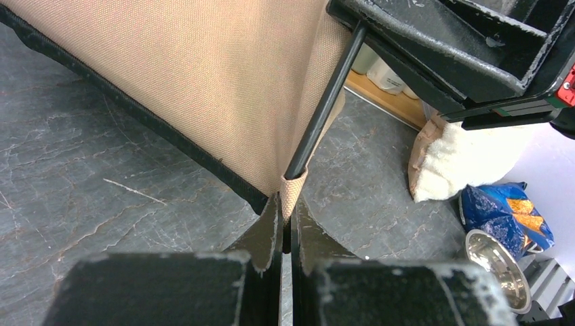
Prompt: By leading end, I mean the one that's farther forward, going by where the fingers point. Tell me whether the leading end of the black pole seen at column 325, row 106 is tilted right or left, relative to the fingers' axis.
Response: Right.

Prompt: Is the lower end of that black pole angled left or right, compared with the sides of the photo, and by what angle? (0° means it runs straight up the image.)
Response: 25° left.

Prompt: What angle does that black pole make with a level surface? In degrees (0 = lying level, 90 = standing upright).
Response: 44°.

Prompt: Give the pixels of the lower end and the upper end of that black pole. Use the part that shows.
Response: column 289, row 181 and column 364, row 22

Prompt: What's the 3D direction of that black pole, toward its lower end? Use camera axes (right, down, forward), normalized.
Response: [-0.43, 0.91, 0.00]

